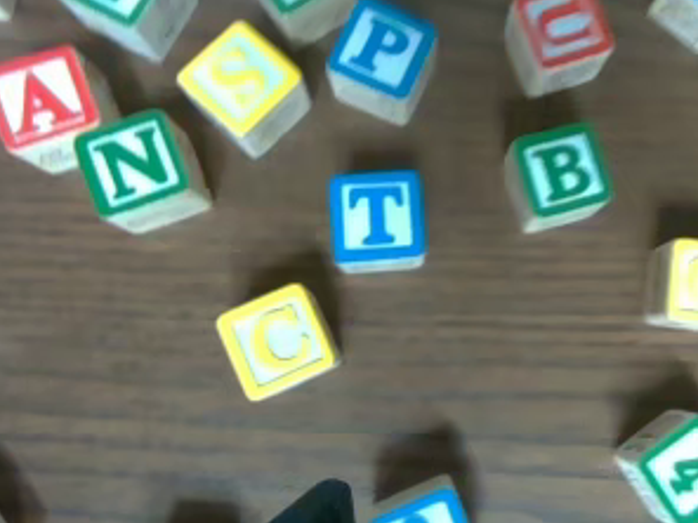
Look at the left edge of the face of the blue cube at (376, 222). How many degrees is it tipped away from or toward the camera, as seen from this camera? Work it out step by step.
Normal (right, down, forward): [-0.09, -0.12, -0.99]
Result: 3° away.
